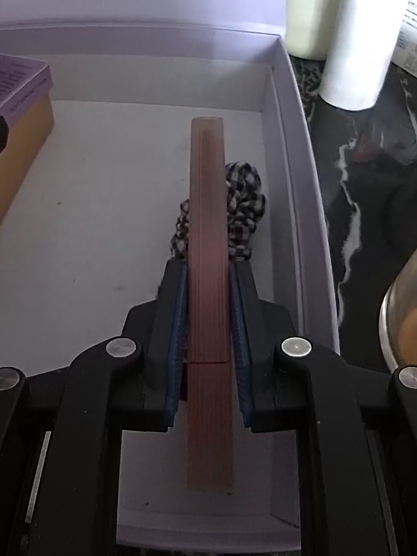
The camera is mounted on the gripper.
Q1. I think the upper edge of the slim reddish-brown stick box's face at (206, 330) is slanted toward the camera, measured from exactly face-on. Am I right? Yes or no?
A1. No

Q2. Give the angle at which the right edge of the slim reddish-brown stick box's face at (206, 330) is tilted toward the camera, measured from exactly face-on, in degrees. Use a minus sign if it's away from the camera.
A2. 0

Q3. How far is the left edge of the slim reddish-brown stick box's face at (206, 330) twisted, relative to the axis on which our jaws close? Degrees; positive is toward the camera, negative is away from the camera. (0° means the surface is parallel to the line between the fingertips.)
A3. 0

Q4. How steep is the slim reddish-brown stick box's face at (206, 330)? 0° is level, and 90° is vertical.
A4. 7°

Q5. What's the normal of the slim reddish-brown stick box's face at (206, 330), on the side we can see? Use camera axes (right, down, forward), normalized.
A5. (0.01, -0.37, -0.93)

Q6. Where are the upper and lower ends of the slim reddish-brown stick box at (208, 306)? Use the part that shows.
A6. (208, 118) and (208, 491)

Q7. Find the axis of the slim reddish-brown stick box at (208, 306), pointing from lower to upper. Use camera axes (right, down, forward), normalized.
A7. (0.00, -0.93, 0.37)

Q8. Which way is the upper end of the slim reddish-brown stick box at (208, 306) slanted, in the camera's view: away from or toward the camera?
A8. Away

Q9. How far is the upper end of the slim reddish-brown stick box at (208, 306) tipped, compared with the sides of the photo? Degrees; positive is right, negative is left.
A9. 0

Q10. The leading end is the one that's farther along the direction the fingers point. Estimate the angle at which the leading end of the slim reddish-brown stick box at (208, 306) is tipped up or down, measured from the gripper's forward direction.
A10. 37° up

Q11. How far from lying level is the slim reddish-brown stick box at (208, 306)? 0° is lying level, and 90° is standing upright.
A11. 5°

